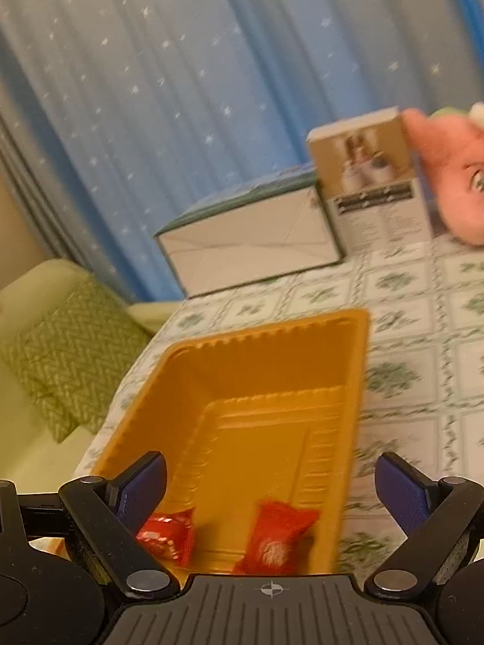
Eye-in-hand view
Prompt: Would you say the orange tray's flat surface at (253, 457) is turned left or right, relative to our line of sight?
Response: left

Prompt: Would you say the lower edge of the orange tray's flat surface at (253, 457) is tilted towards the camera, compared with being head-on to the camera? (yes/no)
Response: yes

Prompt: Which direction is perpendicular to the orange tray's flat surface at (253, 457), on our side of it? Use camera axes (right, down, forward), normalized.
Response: (-0.41, -0.80, -0.44)

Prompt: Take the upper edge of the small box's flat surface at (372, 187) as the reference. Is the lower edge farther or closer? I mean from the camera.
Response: farther

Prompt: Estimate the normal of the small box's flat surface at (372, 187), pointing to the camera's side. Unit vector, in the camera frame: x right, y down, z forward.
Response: (-0.31, 0.54, -0.78)

